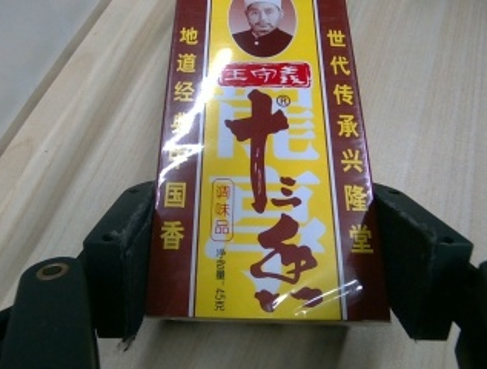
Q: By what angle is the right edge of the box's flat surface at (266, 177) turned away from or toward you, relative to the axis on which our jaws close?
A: 1° toward
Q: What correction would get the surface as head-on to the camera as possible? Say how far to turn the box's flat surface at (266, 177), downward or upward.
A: turn it 21° down
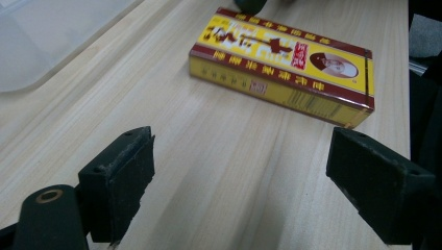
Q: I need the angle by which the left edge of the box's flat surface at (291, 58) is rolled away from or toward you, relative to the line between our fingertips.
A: 4° toward
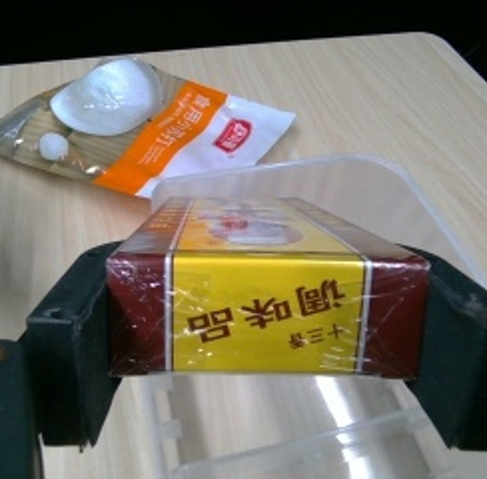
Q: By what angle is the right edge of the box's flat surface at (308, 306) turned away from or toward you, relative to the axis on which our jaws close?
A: 2° away
